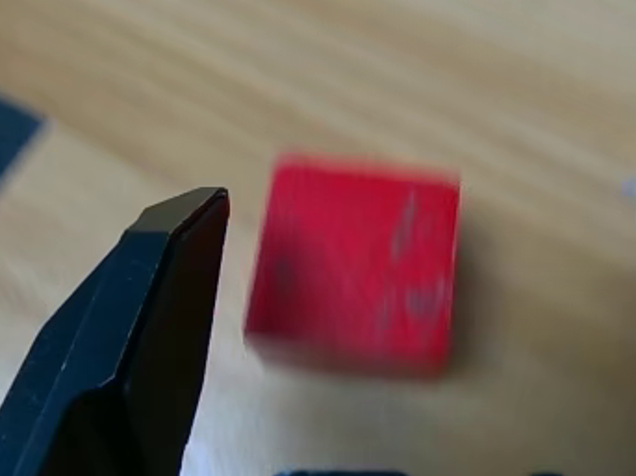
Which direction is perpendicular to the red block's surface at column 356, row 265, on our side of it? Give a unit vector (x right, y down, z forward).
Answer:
(-0.05, -0.32, -0.94)
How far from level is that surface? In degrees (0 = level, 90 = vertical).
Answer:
2°.
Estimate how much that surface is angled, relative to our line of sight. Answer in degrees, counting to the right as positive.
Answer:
0
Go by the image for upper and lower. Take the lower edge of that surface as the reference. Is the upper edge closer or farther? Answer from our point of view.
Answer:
Farther.
